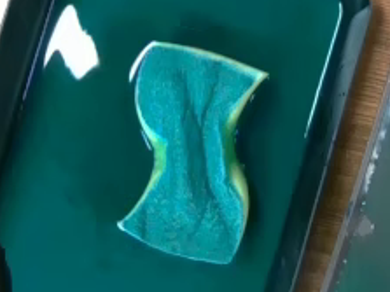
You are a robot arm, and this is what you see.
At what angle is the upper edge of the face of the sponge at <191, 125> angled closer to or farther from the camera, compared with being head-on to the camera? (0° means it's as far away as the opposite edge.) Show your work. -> Normal (right, down, forward): (-0.08, 0.17, -0.98)
Result: 8° closer
